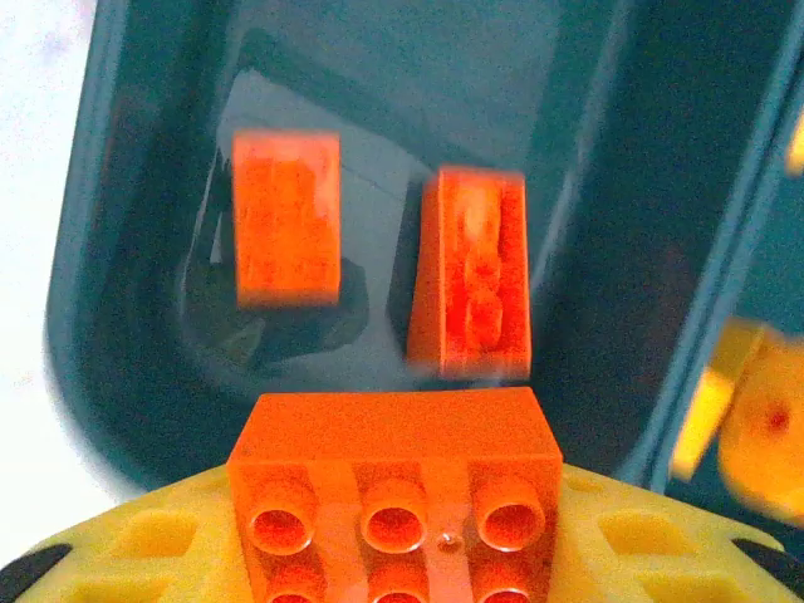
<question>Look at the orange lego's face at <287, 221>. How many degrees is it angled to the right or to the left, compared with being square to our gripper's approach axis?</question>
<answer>Right by 16 degrees.</answer>
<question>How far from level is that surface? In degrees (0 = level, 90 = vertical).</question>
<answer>2 degrees.</answer>
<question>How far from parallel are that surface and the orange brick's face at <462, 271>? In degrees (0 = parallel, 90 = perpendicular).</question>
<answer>15 degrees.</answer>
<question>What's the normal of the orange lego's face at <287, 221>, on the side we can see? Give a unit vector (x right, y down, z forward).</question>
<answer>x=0.28, y=0.16, z=-0.95</answer>
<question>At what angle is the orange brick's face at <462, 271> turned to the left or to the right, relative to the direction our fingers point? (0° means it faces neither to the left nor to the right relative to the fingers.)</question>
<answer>Right by 17 degrees.</answer>
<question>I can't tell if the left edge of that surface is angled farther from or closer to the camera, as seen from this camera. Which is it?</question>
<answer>Closer.</answer>
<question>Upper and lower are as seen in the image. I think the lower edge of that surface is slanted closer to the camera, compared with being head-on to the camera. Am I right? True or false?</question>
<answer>True.</answer>
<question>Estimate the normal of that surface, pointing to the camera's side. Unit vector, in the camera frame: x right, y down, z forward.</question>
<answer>x=0.26, y=-0.09, z=-0.96</answer>
